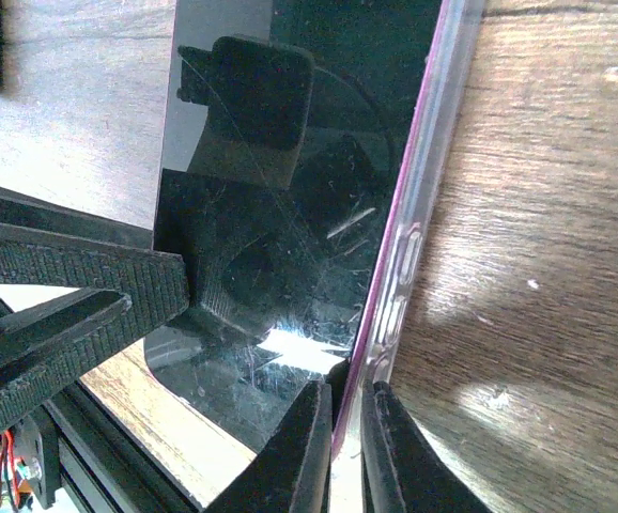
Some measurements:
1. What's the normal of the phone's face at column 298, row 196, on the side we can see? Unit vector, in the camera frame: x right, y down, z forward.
(-0.60, 0.11, -0.79)
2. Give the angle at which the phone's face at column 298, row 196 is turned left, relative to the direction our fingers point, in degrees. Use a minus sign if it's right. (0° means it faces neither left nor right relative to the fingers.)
33
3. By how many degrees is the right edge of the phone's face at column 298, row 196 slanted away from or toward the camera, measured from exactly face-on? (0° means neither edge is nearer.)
toward by 38°
